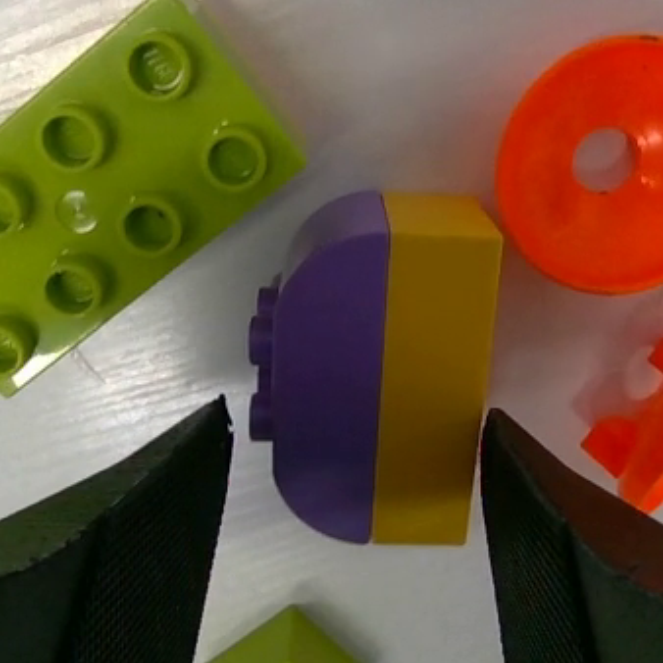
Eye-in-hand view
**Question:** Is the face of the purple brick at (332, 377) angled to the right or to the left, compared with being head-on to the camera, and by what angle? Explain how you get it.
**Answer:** Normal (right, down, forward): (-0.02, 0.36, -0.93)
Result: Left by 1°

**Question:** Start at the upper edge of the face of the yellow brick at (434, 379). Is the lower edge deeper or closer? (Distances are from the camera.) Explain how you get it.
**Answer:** Normal (right, down, forward): (0.01, 0.36, -0.93)
Result: Deeper

